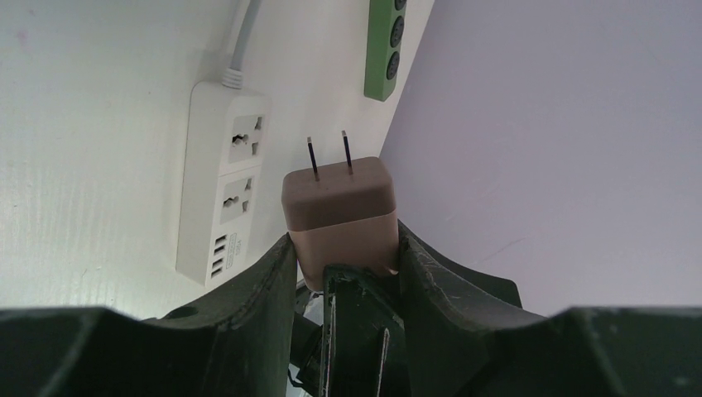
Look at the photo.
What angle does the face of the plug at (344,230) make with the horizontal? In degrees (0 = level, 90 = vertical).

60°

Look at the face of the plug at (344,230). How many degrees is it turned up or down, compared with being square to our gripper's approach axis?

up by 27°

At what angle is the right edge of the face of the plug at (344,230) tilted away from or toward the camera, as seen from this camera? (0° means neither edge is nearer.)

away from the camera by 5°

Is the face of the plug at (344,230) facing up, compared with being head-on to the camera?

no

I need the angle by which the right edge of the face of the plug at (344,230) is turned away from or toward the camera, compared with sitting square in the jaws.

away from the camera by 6°

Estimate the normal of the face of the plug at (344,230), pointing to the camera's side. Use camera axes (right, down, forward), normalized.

(0.09, 0.40, -0.91)

